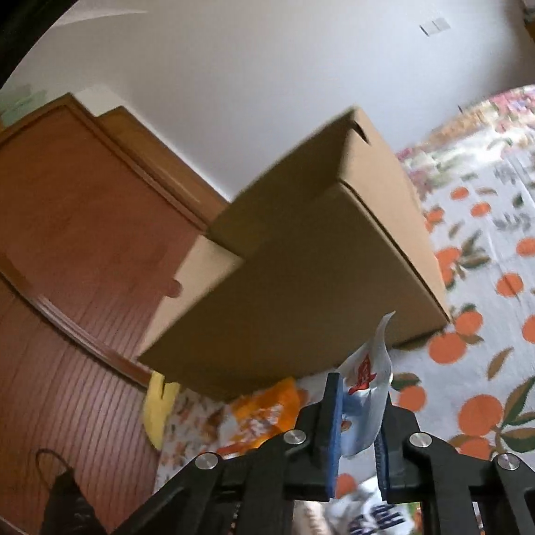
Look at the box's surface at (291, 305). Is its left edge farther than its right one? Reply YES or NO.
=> YES
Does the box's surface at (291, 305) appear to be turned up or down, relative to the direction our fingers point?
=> Down.
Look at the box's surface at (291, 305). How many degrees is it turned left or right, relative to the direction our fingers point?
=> Right by 1°.
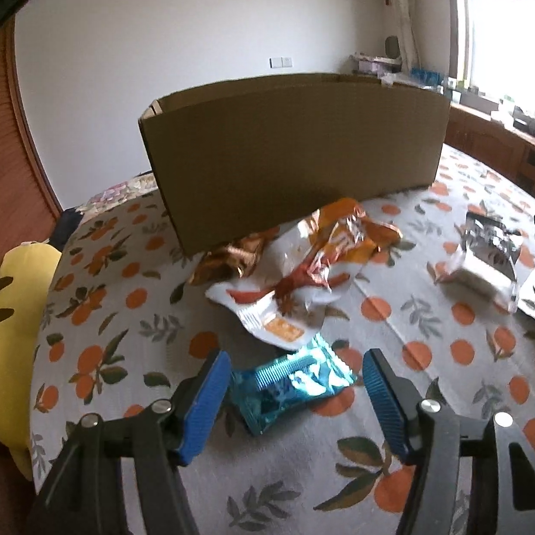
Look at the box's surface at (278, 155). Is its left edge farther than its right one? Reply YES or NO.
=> NO
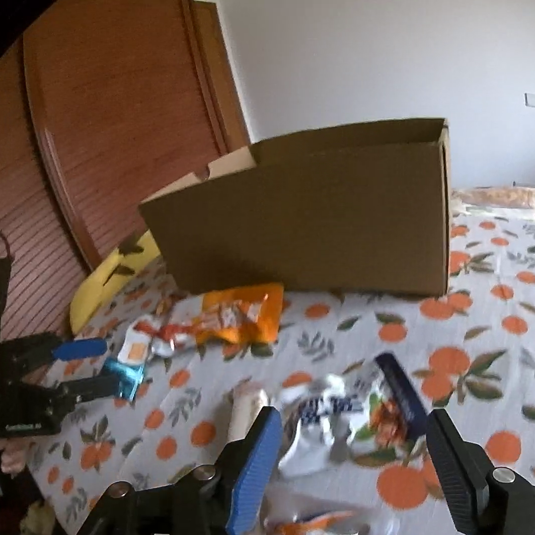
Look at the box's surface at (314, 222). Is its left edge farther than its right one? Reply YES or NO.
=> YES
